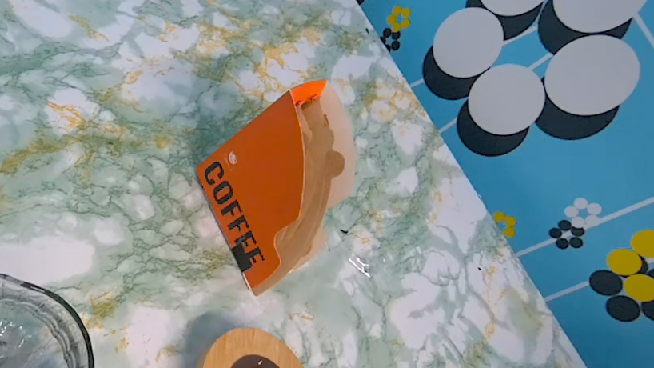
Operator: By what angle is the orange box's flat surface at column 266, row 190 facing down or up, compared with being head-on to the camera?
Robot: 11° down
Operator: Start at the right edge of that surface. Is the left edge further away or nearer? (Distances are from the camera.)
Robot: Further away
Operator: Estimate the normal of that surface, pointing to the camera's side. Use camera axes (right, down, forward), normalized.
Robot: (-0.53, 0.14, -0.84)
